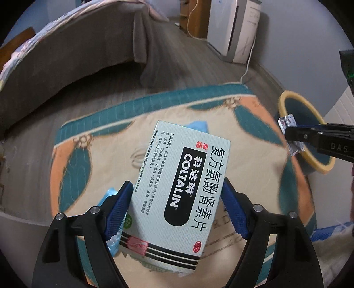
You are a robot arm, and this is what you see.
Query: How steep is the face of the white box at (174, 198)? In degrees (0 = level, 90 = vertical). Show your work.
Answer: Normal (right, down, forward): [-0.01, -0.35, -0.94]
Up: [0.02, -0.46, -0.89]
Result: 7 deg
